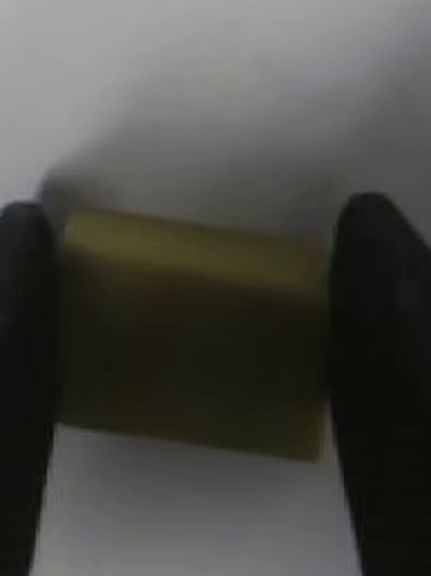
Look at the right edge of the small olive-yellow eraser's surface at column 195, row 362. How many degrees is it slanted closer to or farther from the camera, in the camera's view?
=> closer by 2°
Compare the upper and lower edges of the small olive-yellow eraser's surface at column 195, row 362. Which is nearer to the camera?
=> upper
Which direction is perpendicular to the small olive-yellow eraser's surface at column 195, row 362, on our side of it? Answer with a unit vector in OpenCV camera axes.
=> x=-0.02, y=0.36, z=-0.93
